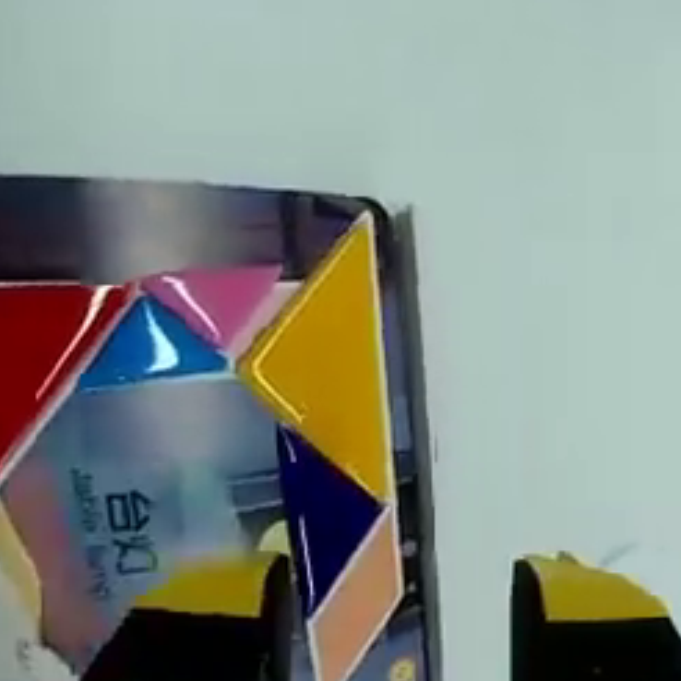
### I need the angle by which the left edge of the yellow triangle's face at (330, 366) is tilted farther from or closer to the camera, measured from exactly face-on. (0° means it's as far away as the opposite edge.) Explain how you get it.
Normal (right, down, forward): x=0.48, y=-0.03, z=-0.87
Result: closer by 28°

